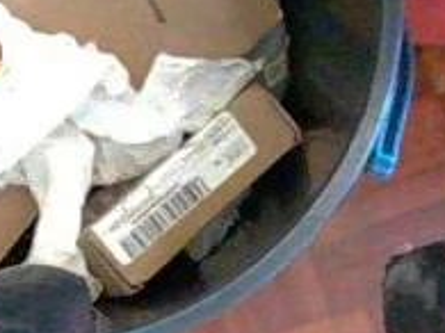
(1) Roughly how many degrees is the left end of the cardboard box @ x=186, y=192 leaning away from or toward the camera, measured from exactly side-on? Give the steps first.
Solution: Ends: left x=93, y=277; right x=280, y=107
Axis, right to left (right, down, forward): x=-0.73, y=0.67, z=-0.14
Result: 5° toward
